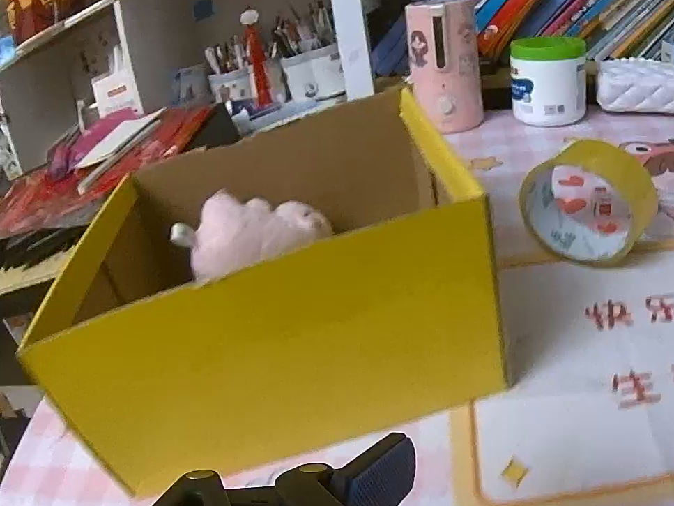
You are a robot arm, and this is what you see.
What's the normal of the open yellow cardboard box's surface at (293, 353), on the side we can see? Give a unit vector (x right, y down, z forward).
x=0.08, y=0.50, z=-0.86
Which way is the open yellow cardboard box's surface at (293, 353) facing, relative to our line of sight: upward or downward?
down
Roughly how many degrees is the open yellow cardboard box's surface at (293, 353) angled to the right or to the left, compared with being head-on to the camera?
3 degrees right
